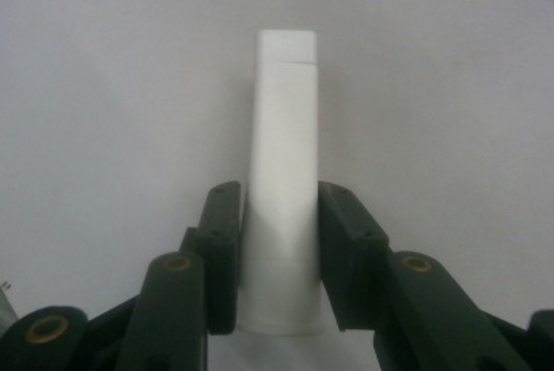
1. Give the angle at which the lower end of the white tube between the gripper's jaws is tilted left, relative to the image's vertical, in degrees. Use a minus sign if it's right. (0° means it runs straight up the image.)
3
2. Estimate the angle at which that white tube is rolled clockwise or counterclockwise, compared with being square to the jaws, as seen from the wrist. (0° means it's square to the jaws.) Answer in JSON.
{"direction": "clockwise", "degrees": 5}
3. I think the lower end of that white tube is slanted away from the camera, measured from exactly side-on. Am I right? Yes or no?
No
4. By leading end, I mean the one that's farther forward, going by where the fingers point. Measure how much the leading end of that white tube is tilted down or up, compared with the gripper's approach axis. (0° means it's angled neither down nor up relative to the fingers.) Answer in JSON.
{"direction": "up", "degrees": 58}
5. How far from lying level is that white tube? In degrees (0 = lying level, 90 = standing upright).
4°
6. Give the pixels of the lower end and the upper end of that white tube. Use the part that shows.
(277,334) and (291,31)
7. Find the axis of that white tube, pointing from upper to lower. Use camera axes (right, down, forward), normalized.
x=-0.05, y=0.97, z=-0.25
